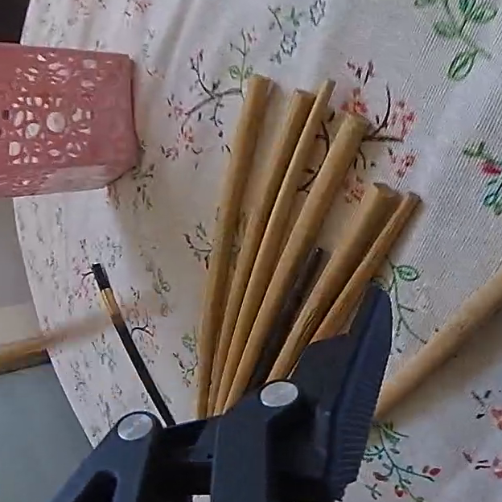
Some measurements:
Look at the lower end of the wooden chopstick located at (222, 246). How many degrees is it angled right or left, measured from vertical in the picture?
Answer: Left by 10 deg
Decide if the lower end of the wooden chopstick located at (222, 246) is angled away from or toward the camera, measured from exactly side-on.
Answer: Away from the camera
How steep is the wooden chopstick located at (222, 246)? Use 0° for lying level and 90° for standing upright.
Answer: 1 deg
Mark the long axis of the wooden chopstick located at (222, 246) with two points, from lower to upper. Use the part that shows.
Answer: (201, 418) and (262, 77)
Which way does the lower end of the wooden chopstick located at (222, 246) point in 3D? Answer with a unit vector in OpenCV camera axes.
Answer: x=-0.20, y=0.87, z=0.46
